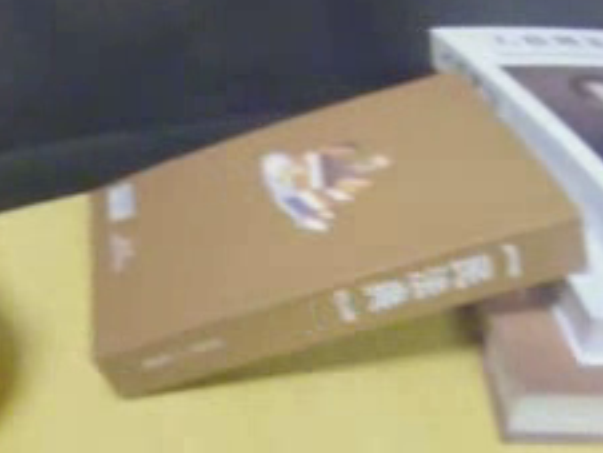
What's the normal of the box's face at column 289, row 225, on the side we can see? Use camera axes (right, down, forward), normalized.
[-0.32, -0.73, -0.61]
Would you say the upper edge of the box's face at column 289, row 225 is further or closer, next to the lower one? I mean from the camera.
Further
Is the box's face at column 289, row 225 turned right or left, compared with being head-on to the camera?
Left
